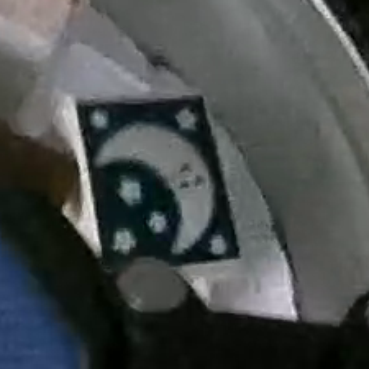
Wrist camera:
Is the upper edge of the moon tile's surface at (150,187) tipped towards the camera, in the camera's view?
No
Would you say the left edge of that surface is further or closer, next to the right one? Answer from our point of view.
Closer
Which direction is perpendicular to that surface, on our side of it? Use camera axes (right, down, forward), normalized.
x=0.48, y=-0.45, z=-0.75
